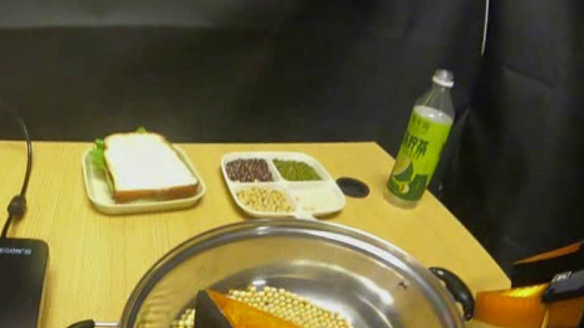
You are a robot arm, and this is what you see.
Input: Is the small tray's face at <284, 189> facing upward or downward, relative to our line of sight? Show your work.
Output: Normal (right, down, forward): x=0.20, y=-0.85, z=-0.48
Result: upward
